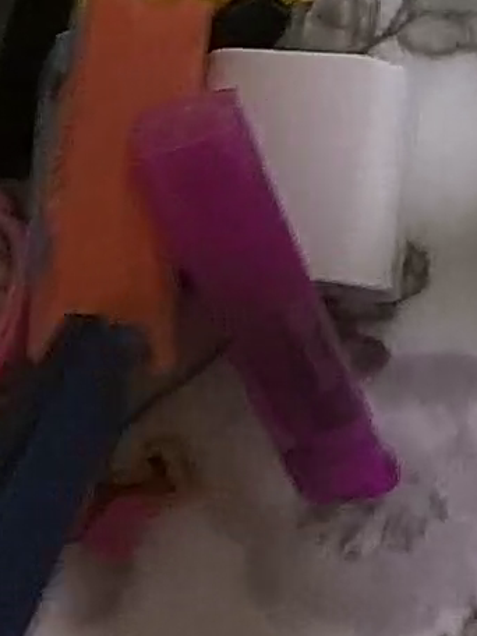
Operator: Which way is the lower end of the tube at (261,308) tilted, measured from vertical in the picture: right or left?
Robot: Right.
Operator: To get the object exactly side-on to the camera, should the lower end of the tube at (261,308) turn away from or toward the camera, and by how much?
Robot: Turn it toward the camera by 29 degrees.
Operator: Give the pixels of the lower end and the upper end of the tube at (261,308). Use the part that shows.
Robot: (366,505) and (165,107)
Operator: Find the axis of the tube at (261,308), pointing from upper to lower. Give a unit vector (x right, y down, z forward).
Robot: (0.41, 0.80, 0.44)
